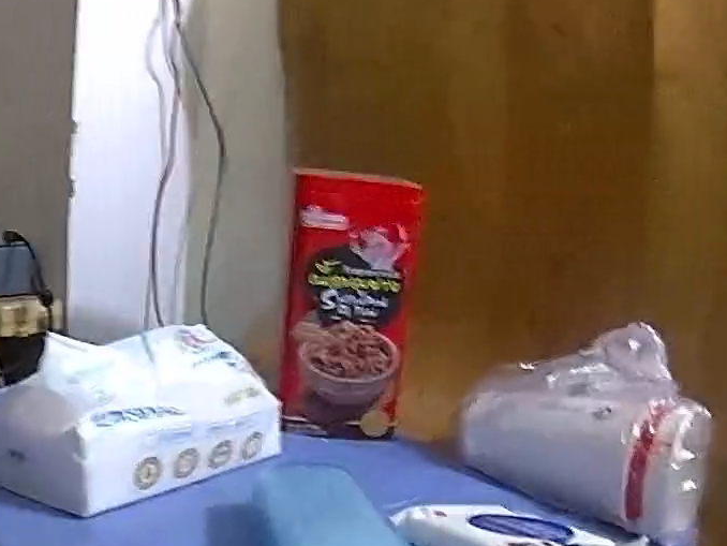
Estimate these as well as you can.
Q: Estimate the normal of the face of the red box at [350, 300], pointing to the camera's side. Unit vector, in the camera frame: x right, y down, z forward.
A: x=0.18, y=0.16, z=-0.97
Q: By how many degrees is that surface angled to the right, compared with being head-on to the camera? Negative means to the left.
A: 10
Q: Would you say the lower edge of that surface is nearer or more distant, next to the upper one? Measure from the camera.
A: more distant
